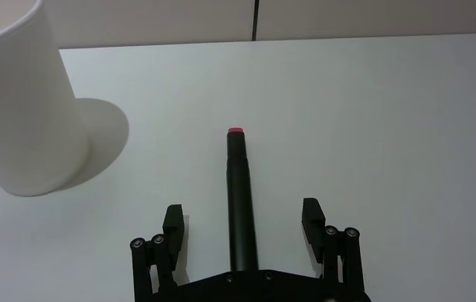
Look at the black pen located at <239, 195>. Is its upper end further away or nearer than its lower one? Further away.
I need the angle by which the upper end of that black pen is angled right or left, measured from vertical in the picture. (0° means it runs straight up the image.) Left by 4°.
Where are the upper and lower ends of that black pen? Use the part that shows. <235, 128> and <245, 270>
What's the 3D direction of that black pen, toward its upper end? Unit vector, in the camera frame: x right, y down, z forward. (-0.06, -0.82, 0.57)
